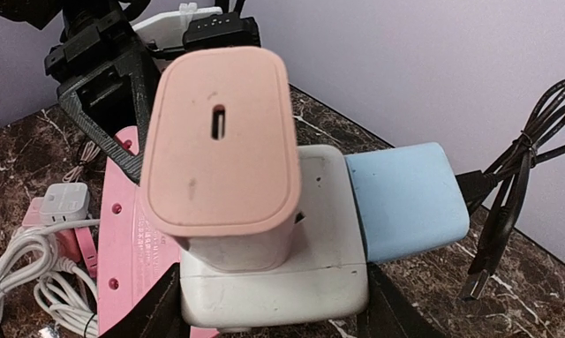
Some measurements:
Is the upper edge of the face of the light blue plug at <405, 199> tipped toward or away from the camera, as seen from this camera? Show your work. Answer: Normal (right, down, forward): x=0.02, y=-0.48, z=-0.88
Result: away
